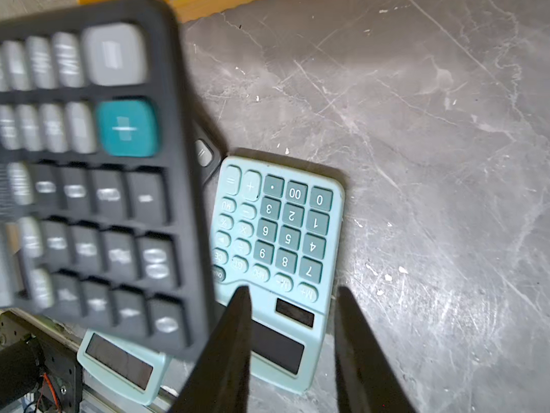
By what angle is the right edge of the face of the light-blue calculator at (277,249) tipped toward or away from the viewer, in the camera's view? 28 degrees toward the viewer
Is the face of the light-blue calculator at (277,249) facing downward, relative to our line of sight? Yes
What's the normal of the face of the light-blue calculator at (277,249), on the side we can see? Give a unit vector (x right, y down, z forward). [-0.47, 0.09, -0.88]
